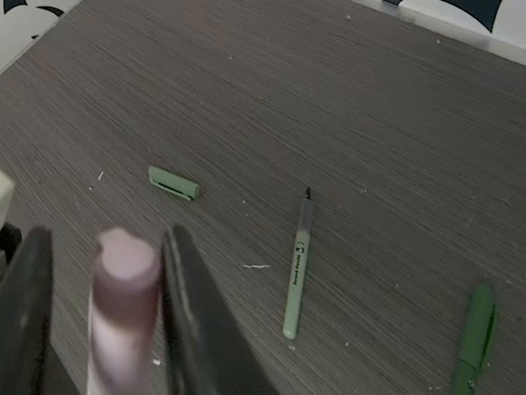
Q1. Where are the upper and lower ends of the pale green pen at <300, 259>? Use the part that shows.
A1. <309, 187> and <289, 338>

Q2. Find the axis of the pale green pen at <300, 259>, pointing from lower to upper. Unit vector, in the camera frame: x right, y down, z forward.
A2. [0.24, -0.87, 0.43]

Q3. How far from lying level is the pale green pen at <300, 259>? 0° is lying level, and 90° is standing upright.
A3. 1°

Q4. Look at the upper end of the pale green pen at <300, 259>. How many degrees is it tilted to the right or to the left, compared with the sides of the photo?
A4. right by 8°

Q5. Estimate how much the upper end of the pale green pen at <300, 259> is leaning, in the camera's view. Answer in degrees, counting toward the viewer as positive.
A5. -21

